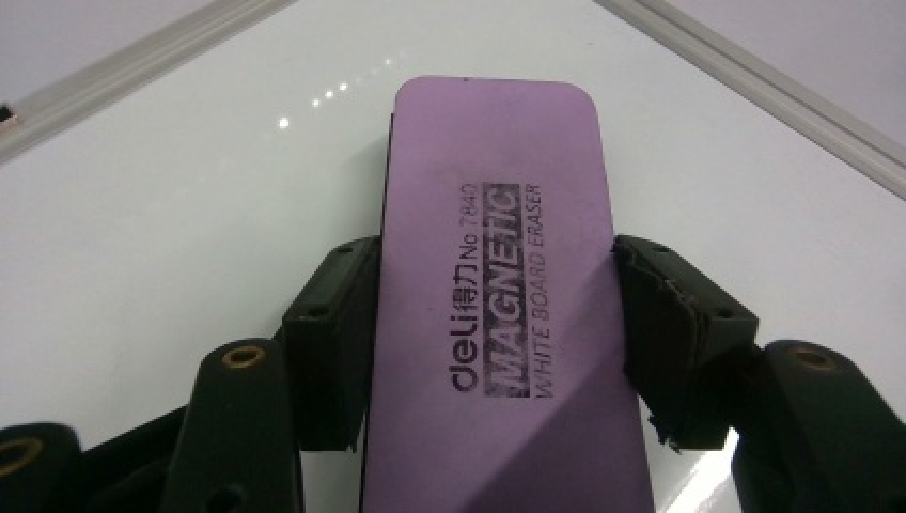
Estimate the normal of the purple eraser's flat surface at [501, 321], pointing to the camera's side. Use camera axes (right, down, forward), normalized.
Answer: x=0.05, y=-0.40, z=-0.92
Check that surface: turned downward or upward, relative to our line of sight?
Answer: upward
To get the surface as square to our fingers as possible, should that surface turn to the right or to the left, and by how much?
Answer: turn it to the left by 3 degrees
